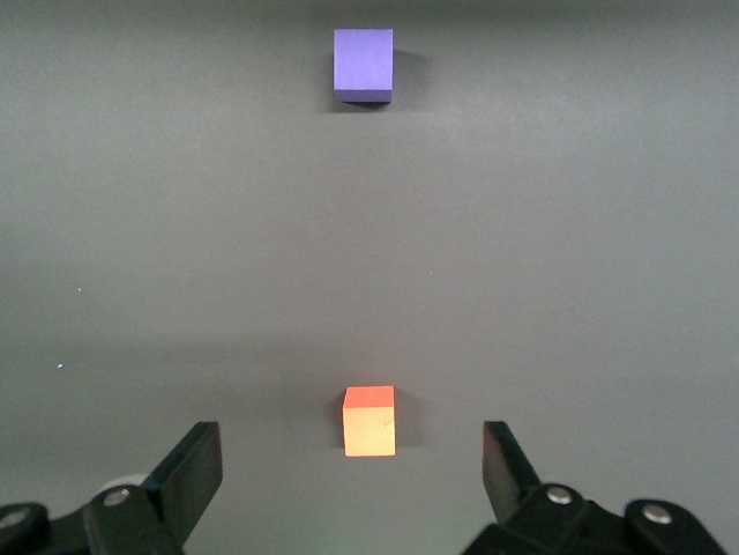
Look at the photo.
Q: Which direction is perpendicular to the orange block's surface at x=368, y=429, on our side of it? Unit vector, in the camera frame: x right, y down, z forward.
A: [-0.04, 0.06, -1.00]
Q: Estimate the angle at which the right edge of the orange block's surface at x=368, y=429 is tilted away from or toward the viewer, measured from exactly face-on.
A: Toward by 2 degrees.
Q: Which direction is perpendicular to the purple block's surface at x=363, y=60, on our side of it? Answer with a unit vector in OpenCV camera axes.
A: [-0.08, 0.21, -0.97]
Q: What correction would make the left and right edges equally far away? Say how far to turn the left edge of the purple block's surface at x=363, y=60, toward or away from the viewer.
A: Turn it toward the viewer by 5 degrees.
